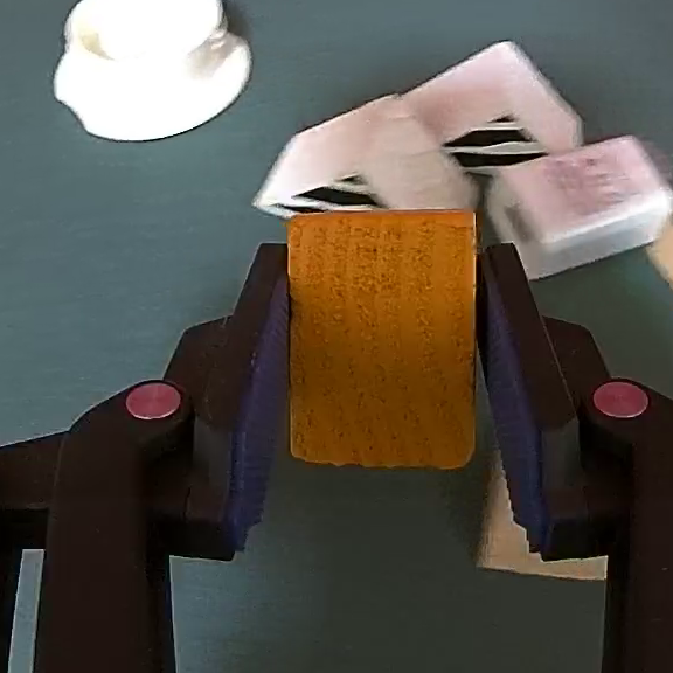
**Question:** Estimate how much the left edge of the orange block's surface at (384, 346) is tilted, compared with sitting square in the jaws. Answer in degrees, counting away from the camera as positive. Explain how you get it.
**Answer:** Normal (right, down, forward): x=-0.16, y=0.28, z=-0.95
Line between the fingertips: x=1.00, y=0.02, z=-0.06
Result: 6

